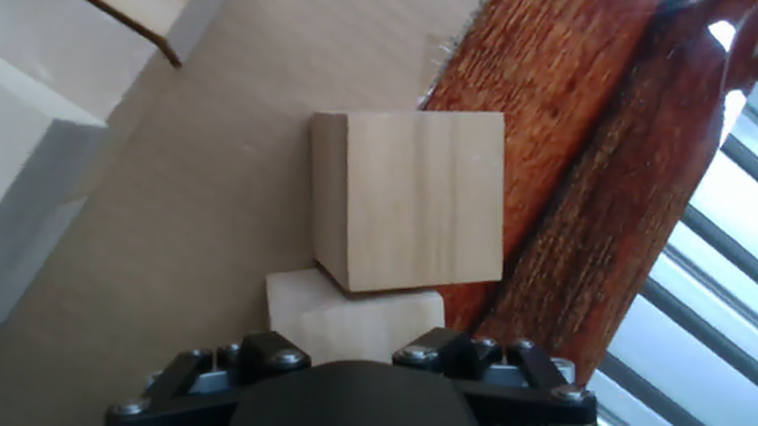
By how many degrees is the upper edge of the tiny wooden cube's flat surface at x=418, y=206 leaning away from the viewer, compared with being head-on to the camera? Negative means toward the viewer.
-7

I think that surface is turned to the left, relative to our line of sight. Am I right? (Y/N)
N

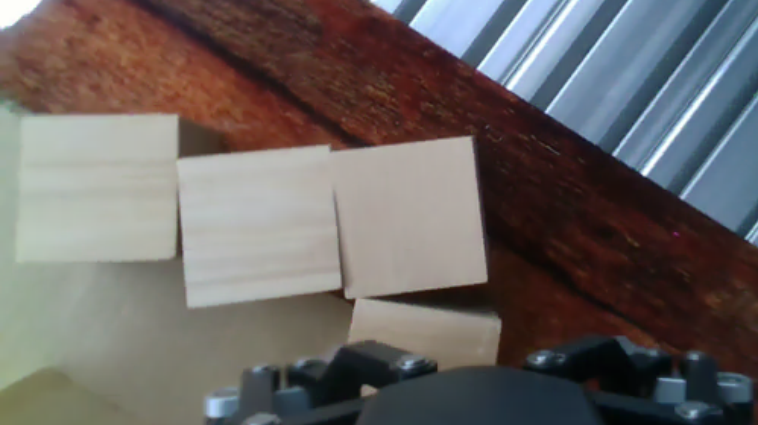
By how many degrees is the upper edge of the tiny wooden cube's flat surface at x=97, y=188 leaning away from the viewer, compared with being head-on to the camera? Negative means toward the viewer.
2

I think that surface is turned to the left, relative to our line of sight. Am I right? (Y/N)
Y

